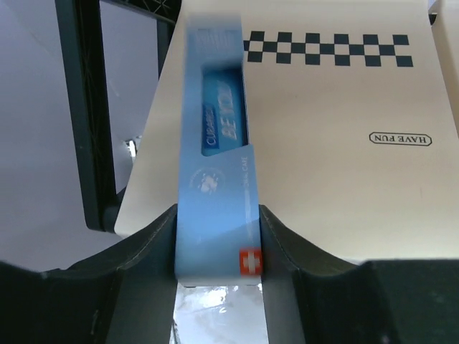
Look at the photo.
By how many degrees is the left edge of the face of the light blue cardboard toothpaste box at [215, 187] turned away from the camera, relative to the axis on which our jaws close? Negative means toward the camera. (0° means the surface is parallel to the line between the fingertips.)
3
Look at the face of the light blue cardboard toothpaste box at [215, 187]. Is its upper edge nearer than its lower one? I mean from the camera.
no
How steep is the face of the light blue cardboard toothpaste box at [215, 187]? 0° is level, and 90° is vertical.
4 deg
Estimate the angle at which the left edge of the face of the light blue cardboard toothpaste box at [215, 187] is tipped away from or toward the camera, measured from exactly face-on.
7 deg away
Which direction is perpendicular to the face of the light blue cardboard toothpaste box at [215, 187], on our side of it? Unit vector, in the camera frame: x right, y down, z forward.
[-0.07, -0.50, -0.86]
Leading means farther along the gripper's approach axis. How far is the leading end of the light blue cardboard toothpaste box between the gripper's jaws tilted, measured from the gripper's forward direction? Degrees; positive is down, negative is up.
-9
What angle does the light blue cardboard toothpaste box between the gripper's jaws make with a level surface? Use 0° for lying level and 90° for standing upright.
6 deg
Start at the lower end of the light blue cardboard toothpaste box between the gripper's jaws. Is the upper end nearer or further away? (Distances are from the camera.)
further away
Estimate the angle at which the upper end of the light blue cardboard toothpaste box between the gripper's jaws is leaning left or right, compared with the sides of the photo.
1 deg left
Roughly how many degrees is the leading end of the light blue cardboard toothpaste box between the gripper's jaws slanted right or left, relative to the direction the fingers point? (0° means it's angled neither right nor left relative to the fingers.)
2 deg left
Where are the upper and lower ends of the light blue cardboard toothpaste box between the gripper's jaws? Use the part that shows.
[213, 16] and [217, 285]
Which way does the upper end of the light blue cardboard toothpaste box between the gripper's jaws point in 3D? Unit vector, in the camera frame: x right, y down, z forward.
[-0.04, -0.85, 0.53]
